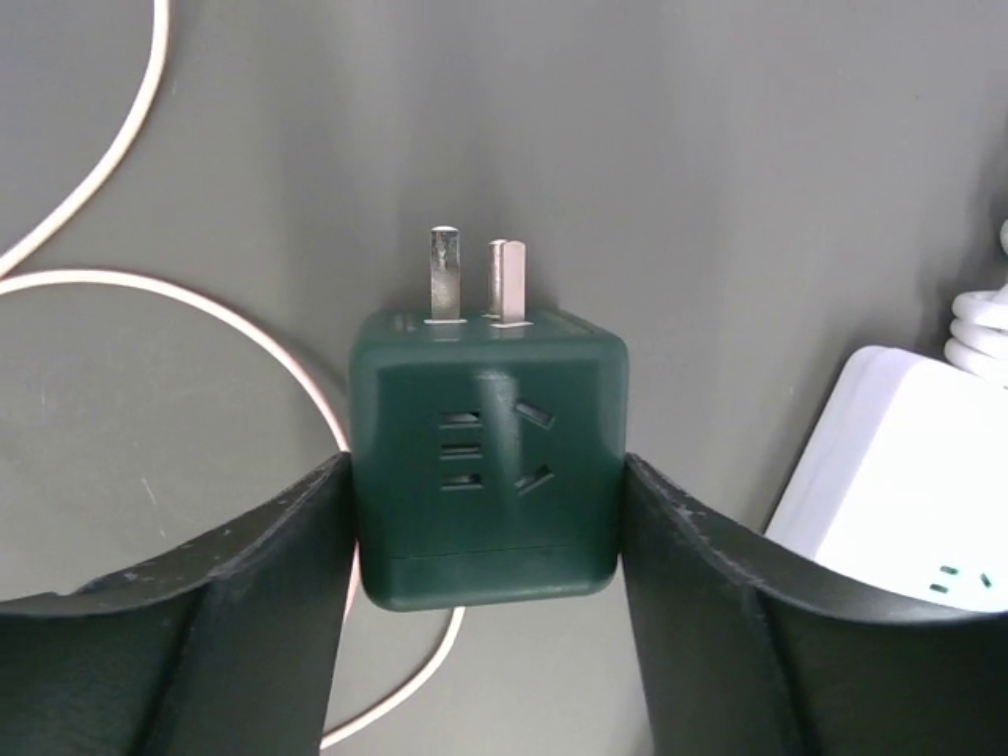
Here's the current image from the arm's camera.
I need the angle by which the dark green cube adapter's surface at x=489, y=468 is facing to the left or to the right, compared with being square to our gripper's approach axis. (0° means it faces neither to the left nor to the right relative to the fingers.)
9° right

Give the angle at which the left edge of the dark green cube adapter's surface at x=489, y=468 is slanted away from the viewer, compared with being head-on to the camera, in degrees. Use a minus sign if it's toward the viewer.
-7

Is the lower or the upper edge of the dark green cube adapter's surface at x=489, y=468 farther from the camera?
Lower

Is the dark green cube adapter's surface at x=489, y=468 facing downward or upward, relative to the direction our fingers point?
Up

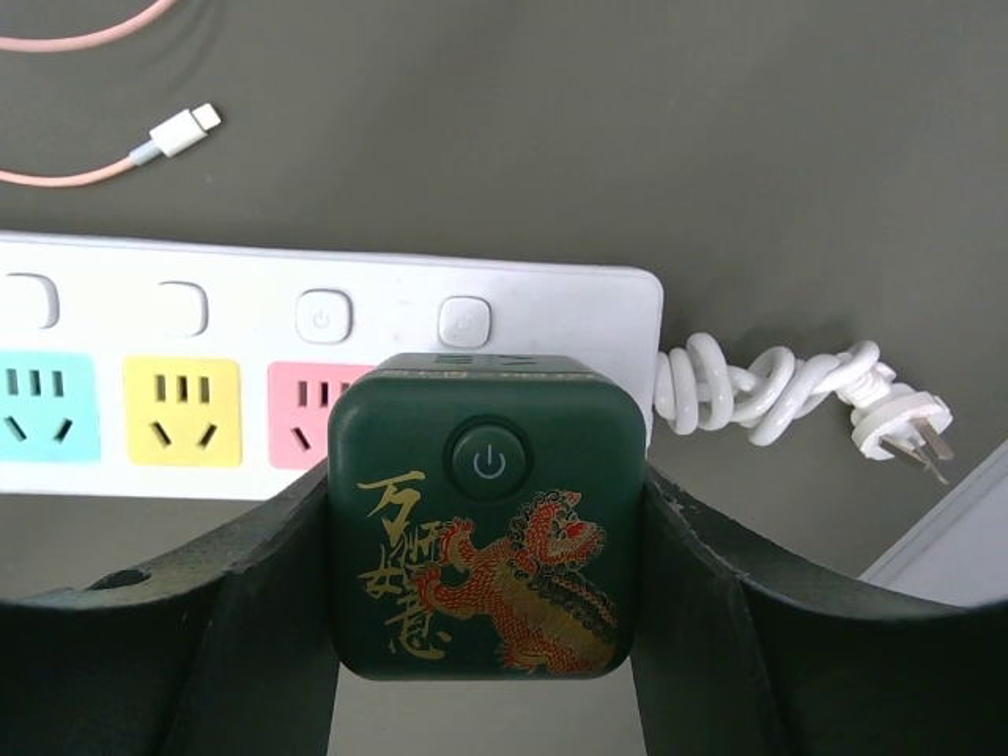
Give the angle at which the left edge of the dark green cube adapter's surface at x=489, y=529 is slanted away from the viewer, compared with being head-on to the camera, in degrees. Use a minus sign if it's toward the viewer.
-2

